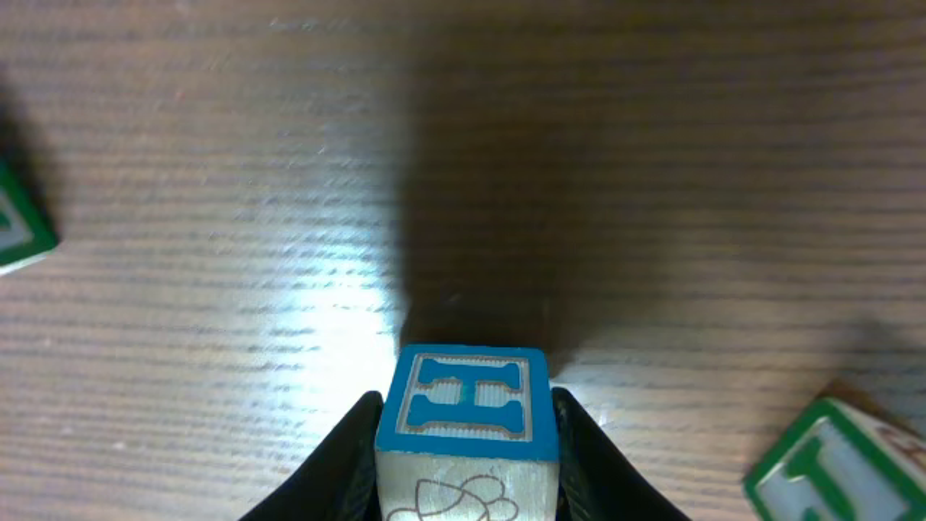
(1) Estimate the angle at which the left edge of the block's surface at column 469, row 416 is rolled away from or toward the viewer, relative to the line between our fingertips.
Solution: 2° toward
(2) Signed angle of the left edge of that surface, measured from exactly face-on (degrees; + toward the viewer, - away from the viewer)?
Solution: 4
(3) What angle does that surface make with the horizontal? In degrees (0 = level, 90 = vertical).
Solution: 78°
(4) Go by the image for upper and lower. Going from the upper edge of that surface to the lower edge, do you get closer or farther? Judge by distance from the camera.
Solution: Closer
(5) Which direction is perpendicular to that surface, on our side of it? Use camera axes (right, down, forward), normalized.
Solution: x=0.04, y=-0.86, z=-0.50
